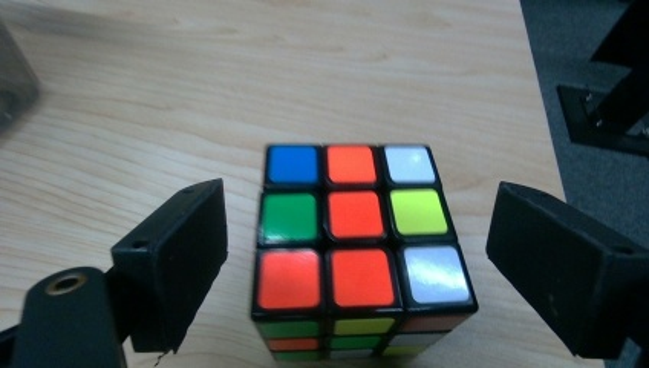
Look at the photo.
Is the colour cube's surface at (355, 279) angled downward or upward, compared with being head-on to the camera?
Upward
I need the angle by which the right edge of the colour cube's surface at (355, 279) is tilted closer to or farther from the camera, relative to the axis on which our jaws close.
0°
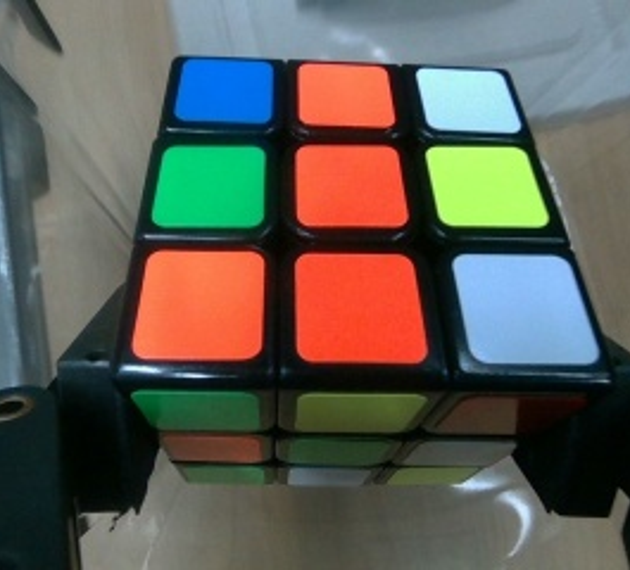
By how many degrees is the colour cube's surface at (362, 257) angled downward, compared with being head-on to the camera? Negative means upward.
-32
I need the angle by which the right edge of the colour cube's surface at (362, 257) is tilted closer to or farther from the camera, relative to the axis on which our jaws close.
0°
